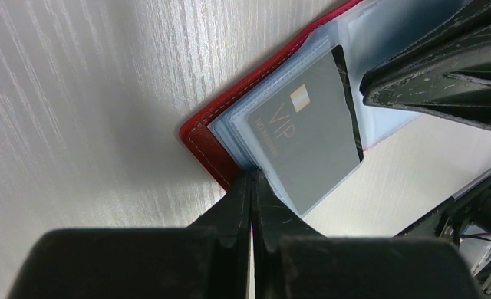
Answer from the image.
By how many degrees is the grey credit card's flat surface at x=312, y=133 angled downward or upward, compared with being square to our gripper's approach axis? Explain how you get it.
Normal (right, down, forward): (0.51, 0.42, -0.75)
Fingers: (0.02, -0.79, 0.62)
Result: Up by 22°.

